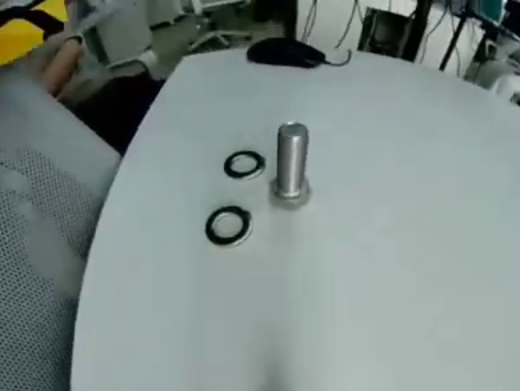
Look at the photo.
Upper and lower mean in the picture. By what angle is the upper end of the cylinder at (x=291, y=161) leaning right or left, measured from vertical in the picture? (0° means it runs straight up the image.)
4° right
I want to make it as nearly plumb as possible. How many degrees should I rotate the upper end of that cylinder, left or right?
Turn it 1° left
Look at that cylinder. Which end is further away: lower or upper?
The lower end
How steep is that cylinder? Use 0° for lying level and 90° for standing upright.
89°
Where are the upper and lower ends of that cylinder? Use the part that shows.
(x=294, y=123) and (x=289, y=199)
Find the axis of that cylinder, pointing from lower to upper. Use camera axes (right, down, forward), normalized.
[-0.05, -0.65, -0.76]
